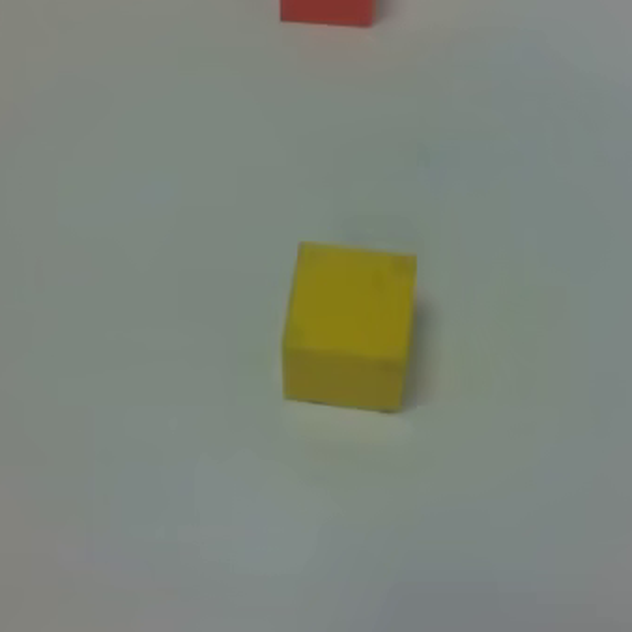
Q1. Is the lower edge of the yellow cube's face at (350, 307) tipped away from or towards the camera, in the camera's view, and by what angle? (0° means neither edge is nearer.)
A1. towards the camera by 32°

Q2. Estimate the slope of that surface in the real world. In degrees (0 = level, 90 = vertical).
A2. 1°

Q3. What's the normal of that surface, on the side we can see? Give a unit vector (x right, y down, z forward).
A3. x=0.00, y=-0.52, z=-0.85

